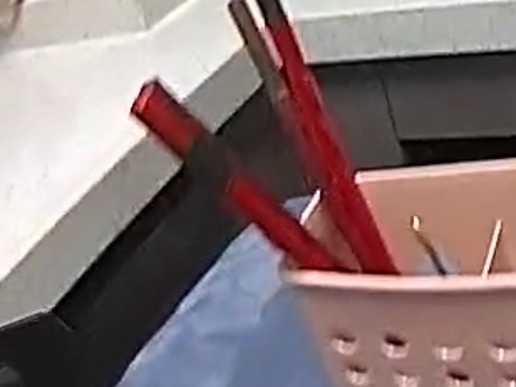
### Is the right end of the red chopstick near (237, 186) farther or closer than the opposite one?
farther

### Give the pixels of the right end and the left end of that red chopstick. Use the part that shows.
(338, 281) and (139, 90)

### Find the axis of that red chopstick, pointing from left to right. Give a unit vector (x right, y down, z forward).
x=0.61, y=0.57, z=0.55

